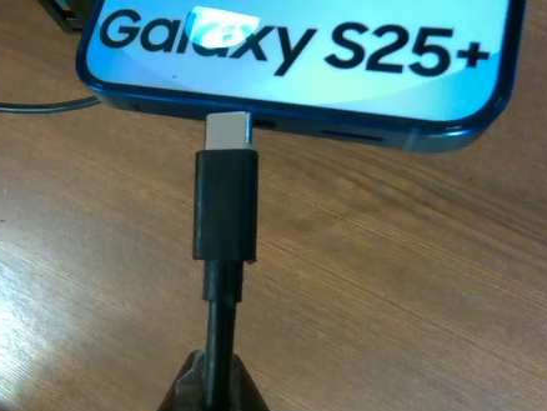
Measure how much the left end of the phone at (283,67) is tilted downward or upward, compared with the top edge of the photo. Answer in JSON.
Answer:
{"direction": "up", "degrees": 4}
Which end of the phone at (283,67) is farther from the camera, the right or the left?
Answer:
The left end.
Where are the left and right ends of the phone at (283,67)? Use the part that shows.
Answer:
(77,54) and (514,82)
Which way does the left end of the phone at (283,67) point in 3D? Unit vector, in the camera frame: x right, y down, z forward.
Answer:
(-0.98, -0.15, 0.11)
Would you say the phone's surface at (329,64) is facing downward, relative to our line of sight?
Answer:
No.
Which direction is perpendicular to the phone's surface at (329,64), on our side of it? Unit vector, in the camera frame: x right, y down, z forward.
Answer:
(-0.08, -0.24, -0.97)
